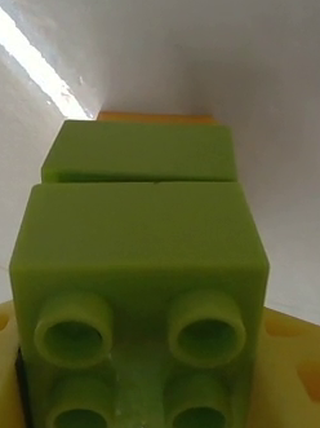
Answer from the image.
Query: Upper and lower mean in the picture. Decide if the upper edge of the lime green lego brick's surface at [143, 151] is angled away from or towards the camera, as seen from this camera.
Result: Away
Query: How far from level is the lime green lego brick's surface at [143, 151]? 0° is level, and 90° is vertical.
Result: 89 degrees
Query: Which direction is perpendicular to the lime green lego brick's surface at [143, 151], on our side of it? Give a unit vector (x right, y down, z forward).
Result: [0.02, -0.80, -0.60]
